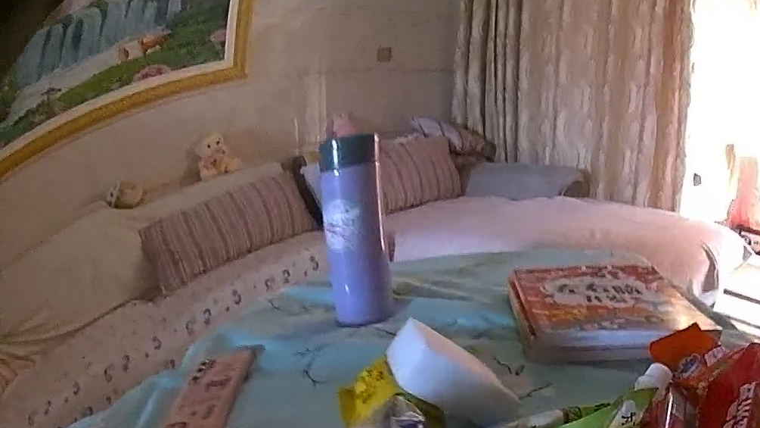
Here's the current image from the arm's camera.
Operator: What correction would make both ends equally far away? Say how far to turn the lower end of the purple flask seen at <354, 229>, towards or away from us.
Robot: Turn it 6 degrees towards us
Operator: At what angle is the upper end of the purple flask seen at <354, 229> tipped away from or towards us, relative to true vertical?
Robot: 3 degrees away from us
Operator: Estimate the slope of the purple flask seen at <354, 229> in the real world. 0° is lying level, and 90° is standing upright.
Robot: 87 degrees
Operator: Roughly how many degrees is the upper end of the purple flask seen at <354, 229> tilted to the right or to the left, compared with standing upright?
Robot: 1 degree to the right
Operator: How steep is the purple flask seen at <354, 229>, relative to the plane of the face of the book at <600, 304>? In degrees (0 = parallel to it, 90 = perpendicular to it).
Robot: 86 degrees
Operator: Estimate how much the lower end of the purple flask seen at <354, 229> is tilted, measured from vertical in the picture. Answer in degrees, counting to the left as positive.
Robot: -5
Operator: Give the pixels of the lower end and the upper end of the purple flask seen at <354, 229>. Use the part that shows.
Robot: <366, 325> and <348, 133>
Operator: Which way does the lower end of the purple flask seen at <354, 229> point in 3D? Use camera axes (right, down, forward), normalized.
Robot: x=0.12, y=0.99, z=0.08
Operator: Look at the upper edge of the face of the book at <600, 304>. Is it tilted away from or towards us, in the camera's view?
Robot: Away from us
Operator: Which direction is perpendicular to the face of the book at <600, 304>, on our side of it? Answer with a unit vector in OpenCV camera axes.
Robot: x=-0.10, y=-0.98, z=-0.15
